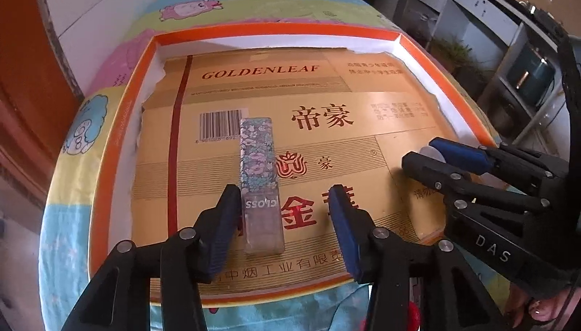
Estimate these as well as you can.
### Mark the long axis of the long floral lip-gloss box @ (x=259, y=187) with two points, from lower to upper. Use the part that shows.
(x=266, y=255) and (x=253, y=117)

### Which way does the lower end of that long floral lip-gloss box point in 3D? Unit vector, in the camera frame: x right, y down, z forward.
(0.14, 0.90, -0.42)

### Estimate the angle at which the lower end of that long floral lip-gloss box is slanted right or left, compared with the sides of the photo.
5° right.

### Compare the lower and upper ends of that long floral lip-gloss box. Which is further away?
The upper end.

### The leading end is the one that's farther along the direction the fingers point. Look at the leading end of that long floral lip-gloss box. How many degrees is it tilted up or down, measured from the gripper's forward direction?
41° up.

